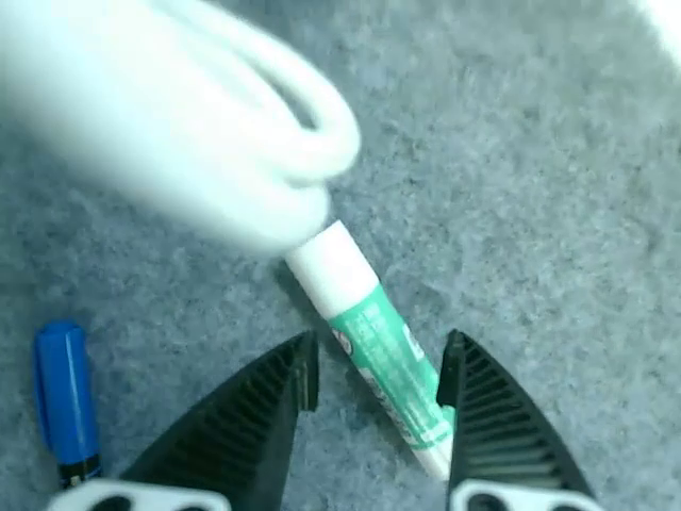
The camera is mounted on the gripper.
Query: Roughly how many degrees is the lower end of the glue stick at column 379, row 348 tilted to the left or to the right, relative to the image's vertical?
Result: right by 32°
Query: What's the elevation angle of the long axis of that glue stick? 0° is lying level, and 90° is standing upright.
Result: 1°
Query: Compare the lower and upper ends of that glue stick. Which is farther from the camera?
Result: lower
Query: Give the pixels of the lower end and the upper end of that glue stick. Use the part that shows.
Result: column 456, row 473 and column 310, row 237
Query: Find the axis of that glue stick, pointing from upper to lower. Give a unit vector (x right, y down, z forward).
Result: (0.52, 0.85, 0.13)
